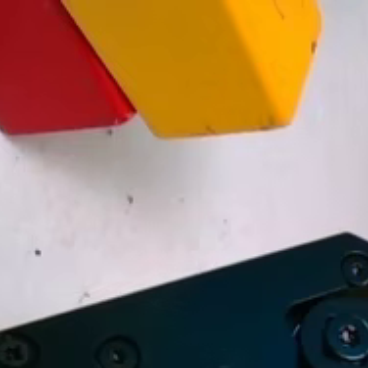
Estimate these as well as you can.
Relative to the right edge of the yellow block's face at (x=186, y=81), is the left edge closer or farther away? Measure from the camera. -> farther away
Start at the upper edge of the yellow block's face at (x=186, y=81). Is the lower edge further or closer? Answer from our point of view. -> further
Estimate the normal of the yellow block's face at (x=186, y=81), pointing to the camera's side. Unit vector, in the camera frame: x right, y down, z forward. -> x=-0.38, y=0.71, z=-0.59
